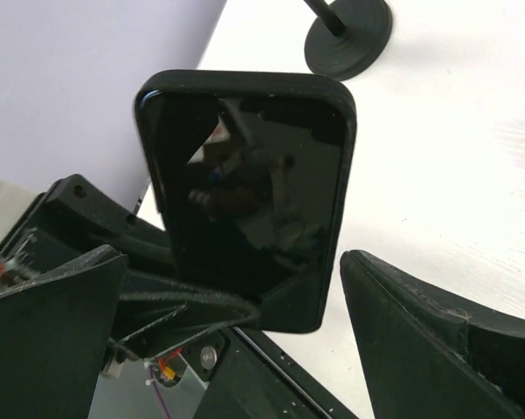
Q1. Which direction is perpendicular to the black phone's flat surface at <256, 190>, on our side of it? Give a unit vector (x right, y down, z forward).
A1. (-0.12, 0.68, -0.72)

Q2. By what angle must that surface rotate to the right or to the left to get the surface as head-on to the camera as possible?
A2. turn it 10 degrees to the right

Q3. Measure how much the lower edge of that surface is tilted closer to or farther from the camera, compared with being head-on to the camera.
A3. 41 degrees farther from the camera

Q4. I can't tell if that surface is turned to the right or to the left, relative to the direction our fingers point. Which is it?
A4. to the left

